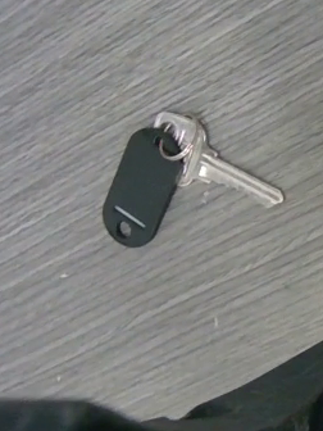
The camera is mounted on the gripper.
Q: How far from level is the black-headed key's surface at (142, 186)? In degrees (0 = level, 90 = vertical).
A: 2°
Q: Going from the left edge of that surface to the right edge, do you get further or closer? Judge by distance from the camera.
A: Closer
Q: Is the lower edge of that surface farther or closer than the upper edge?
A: Farther
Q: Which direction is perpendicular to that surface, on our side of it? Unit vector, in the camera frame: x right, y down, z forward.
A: [-0.62, 0.19, -0.76]
